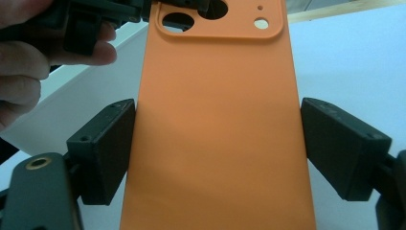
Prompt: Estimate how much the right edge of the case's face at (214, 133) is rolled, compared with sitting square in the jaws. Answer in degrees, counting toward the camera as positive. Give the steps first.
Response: Normal (right, down, forward): (-0.01, -0.39, -0.92)
Line between the fingertips: (1.00, 0.01, 0.01)
Result: 1

